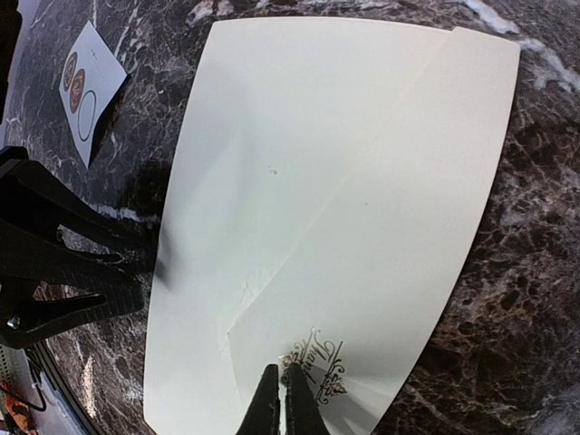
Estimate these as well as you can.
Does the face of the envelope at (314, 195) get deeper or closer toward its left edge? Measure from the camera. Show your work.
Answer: Normal (right, down, forward): [-0.49, 0.04, -0.87]
Result: Deeper.
